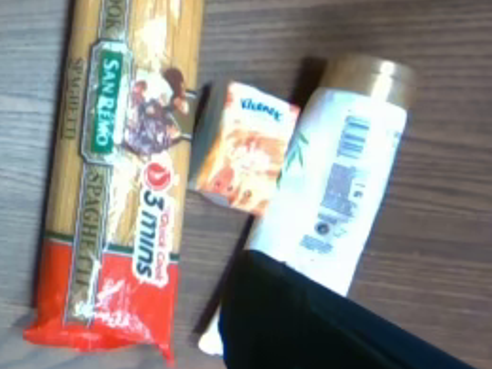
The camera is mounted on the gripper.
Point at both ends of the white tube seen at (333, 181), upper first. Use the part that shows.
(363, 83) and (302, 279)
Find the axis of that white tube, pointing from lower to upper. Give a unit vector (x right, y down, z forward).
x=0.30, y=-0.95, z=-0.08
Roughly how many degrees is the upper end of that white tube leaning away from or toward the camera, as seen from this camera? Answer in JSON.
{"direction": "toward", "degrees": 2}
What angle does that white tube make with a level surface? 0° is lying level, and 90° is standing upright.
9°
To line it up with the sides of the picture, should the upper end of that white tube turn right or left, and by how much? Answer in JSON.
{"turn": "left", "degrees": 17}
